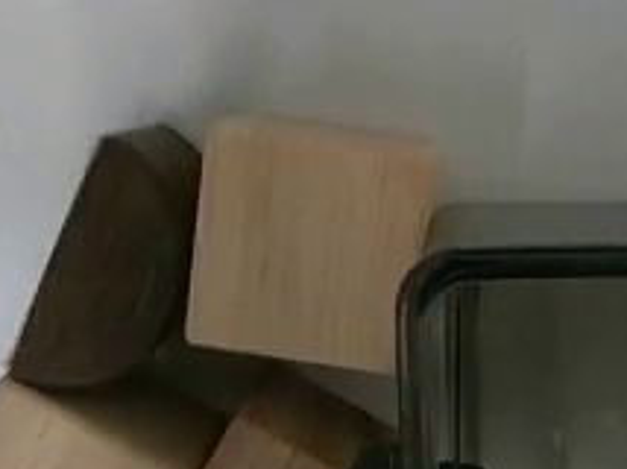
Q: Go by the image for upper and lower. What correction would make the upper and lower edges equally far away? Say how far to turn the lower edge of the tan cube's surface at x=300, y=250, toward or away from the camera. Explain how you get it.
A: Normal (right, down, forward): [-0.19, 0.05, -0.98]
Result: turn it toward the camera by 4°
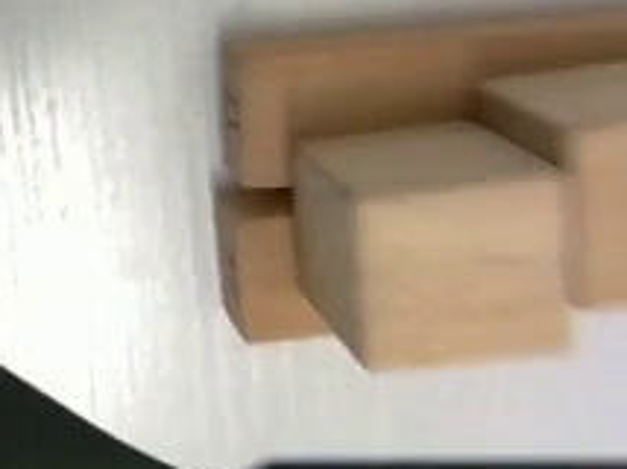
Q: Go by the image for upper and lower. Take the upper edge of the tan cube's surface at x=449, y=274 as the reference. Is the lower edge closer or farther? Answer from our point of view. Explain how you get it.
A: Normal (right, down, forward): [0.30, 0.33, -0.90]
Result: farther
